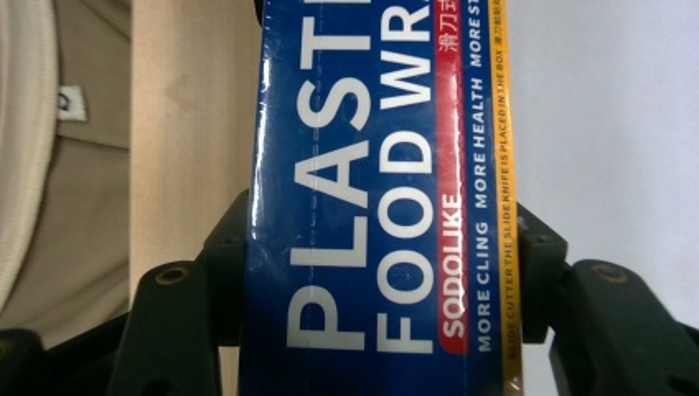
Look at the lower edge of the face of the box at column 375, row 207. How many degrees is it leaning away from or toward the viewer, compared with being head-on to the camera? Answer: toward by 7°
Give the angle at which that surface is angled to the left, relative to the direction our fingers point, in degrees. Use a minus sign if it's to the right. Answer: 3
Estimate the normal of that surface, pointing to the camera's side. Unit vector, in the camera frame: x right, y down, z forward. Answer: (-0.04, -0.14, -0.99)
